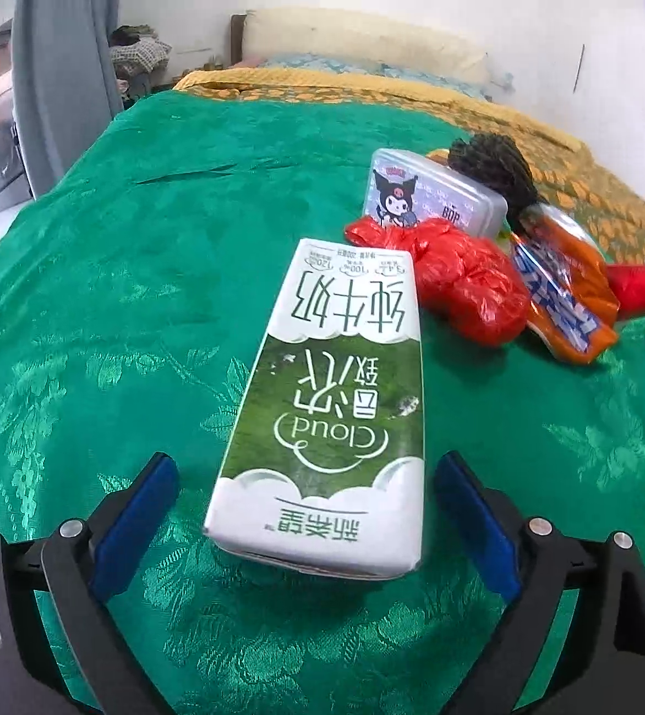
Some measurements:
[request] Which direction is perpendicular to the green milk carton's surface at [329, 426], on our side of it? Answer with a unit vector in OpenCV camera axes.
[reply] x=0.04, y=-0.64, z=-0.77
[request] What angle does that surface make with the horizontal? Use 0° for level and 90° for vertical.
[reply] 3°
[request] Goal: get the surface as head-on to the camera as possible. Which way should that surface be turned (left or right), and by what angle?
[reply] turn it 4° left
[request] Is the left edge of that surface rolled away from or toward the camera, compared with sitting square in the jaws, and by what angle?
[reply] 1° away
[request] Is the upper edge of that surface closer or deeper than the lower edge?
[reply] deeper
